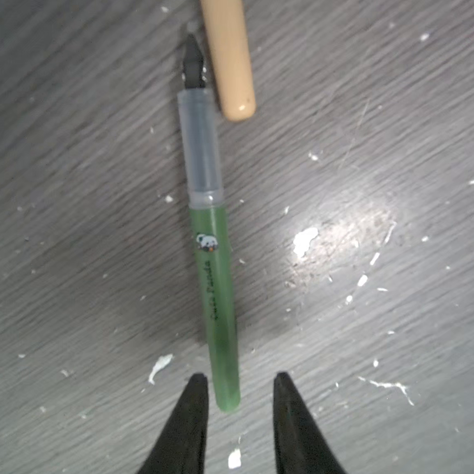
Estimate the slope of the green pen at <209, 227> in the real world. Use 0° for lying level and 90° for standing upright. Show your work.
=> Ends: upper <188, 34>; lower <229, 411>
Axis, lower to upper (right, down, forward): [-0.09, -0.96, -0.27]
Up: [0.05, 0.32, -0.95]
Result: 3 degrees
